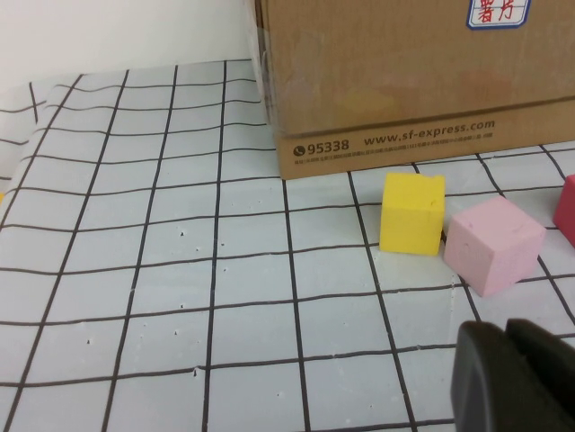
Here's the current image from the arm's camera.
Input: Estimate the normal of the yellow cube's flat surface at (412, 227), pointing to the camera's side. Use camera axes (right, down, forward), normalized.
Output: (-0.22, 0.62, -0.75)
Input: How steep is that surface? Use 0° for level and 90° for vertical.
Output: 88 degrees
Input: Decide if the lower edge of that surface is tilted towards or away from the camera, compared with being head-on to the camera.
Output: away
